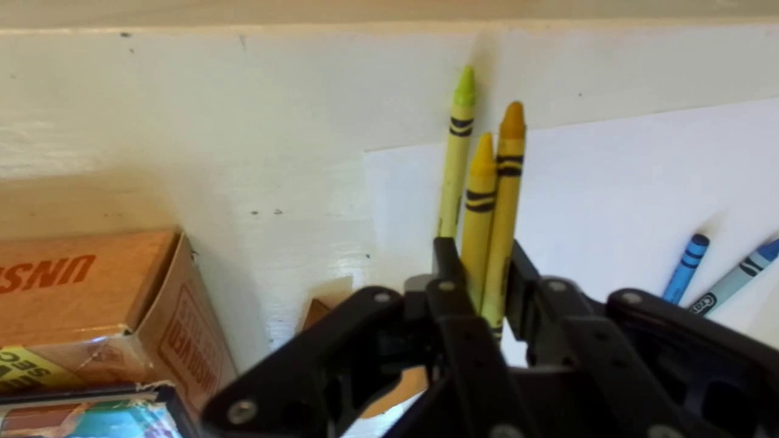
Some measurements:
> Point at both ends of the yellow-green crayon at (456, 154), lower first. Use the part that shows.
(444, 238) and (469, 65)
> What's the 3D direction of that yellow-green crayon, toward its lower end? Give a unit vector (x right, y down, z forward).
[-0.06, 0.88, 0.47]
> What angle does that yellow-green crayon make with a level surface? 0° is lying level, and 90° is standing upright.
9 deg
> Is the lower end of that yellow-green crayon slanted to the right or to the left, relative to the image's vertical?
left
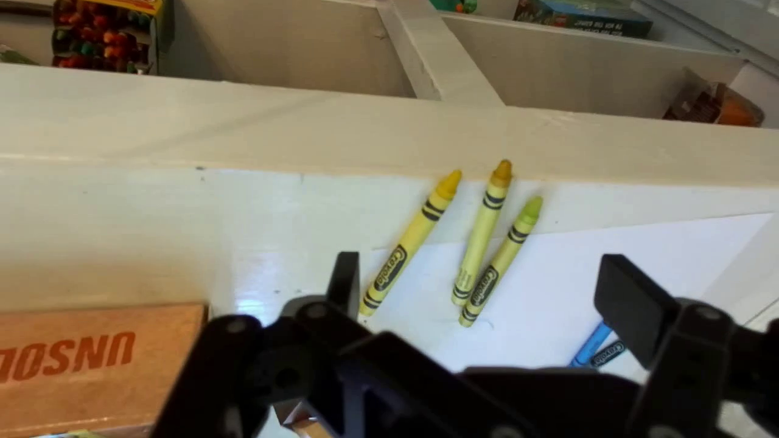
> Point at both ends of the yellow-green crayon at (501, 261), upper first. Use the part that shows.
(540, 197) and (462, 325)
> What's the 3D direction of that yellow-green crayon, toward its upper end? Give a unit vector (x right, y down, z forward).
[0.26, -0.74, -0.62]
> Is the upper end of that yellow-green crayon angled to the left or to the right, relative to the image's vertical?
right
